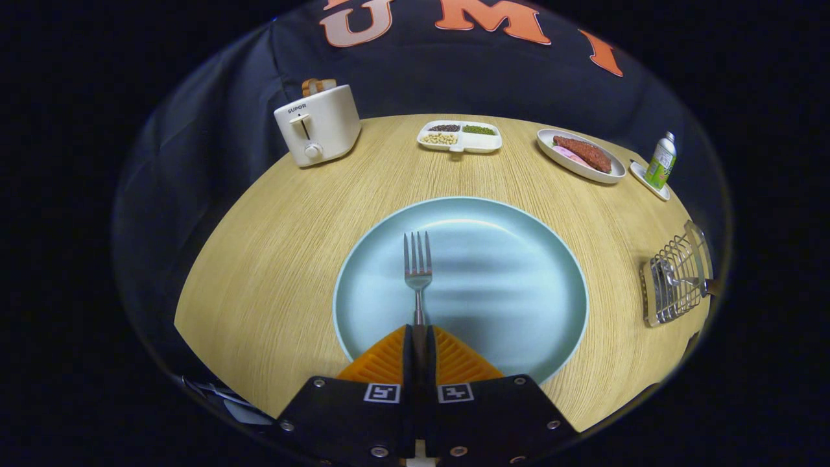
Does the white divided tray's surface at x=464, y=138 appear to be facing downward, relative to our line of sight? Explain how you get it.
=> Normal (right, down, forward): x=-0.11, y=-0.63, z=-0.77
Result: No
